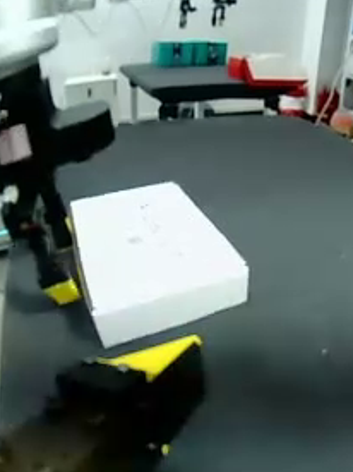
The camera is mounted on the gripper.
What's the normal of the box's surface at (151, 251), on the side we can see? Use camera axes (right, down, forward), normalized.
(-0.05, -0.84, -0.53)
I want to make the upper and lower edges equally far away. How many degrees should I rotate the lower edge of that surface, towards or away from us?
Turn it 55 degrees away from us
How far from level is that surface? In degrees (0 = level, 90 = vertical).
1 degree
